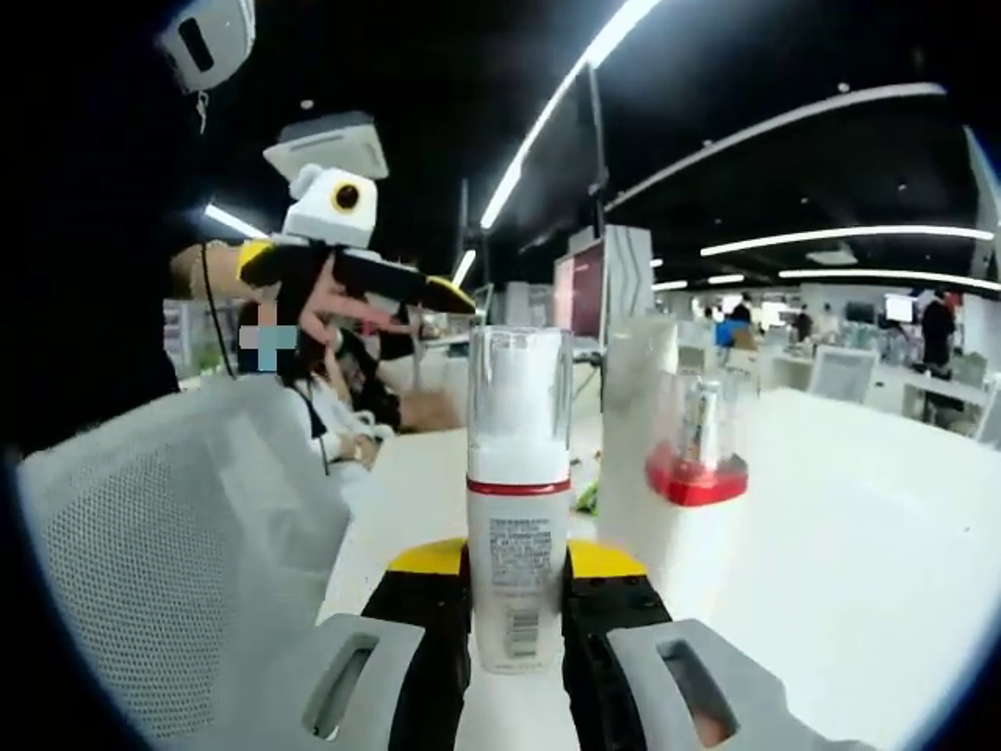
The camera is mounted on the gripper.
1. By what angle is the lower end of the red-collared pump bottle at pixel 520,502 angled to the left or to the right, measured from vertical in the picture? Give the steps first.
Ends: lower 514,673; upper 524,328
Result: To the left by 2°
